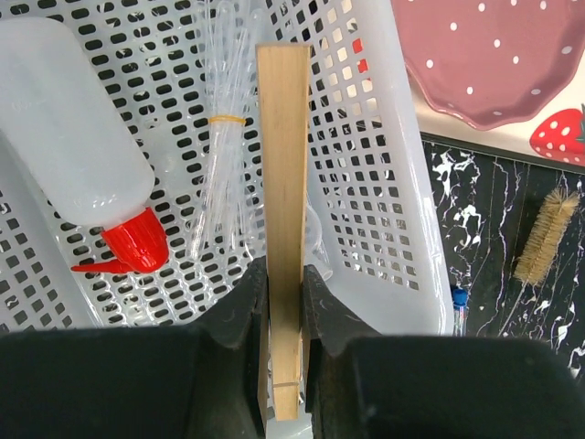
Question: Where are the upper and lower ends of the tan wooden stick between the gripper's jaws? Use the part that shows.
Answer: column 286, row 44 and column 285, row 420

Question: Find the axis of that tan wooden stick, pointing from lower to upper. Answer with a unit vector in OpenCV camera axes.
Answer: (0.01, -0.87, -0.50)

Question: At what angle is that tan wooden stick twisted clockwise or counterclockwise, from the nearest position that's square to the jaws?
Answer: 0°

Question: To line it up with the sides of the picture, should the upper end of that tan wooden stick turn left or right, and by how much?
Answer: 0°

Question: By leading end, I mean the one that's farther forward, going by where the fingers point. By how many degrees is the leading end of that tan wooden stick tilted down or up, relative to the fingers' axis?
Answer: up by 71°

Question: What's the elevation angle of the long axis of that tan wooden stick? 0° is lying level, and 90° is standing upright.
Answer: 19°

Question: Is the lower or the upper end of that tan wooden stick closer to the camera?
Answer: the upper end

